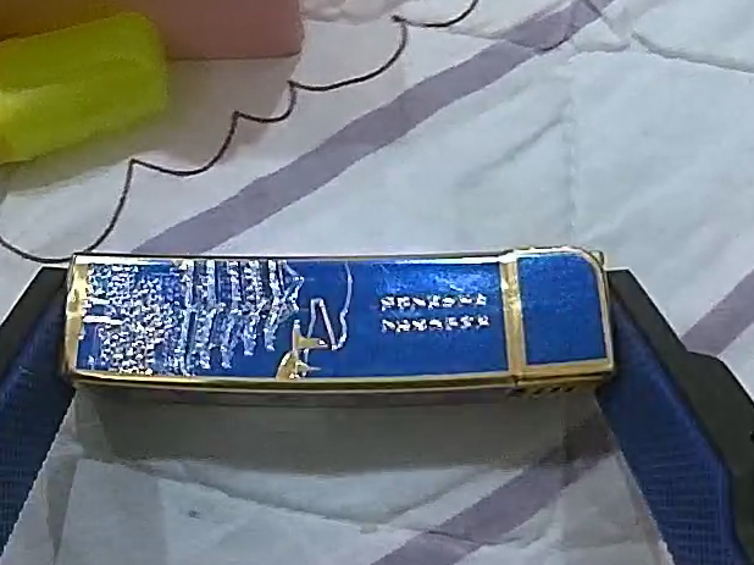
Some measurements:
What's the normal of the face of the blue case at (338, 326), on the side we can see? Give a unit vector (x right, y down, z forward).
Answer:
[0.01, -0.29, -0.96]
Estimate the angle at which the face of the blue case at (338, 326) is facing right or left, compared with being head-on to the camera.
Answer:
Left by 2°
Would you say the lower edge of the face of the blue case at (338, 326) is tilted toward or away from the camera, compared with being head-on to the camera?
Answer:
Toward the camera
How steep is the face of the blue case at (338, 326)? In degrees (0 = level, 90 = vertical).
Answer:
1°
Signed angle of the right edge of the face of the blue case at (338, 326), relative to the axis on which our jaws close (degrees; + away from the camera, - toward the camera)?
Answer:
-3
